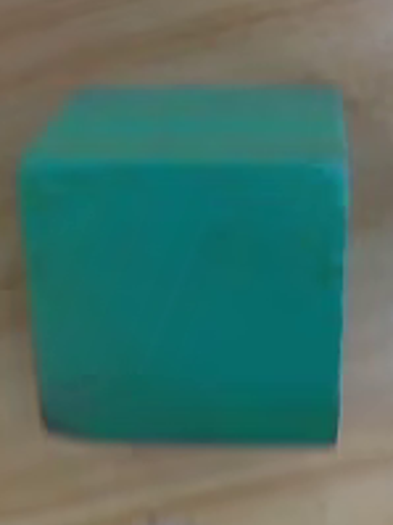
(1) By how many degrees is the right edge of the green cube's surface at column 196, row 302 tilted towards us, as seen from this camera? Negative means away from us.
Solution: 7
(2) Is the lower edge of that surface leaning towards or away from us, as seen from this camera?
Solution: away
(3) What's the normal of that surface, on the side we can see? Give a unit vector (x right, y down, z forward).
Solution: [-0.10, 0.37, -0.92]
